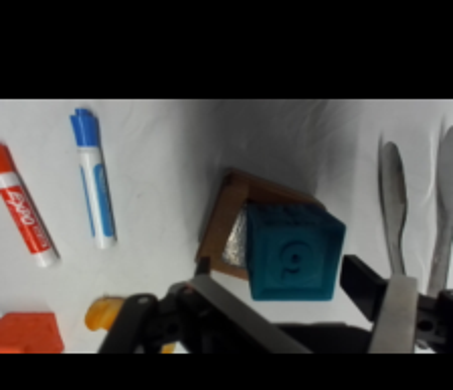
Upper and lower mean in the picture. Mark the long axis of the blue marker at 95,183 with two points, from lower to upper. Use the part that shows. 106,247 and 82,109
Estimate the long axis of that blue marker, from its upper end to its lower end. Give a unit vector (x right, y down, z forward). x=-0.01, y=0.98, z=0.19
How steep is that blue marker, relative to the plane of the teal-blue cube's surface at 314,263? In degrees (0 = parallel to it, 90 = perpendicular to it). 0°
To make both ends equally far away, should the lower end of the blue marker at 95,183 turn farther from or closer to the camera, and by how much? turn it 8° closer to the camera
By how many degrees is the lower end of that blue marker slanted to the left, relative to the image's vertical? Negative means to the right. -10
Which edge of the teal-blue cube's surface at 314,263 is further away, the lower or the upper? lower
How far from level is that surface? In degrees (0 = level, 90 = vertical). 1°
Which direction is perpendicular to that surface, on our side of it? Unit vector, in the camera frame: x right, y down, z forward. x=0.00, y=0.19, z=-0.98
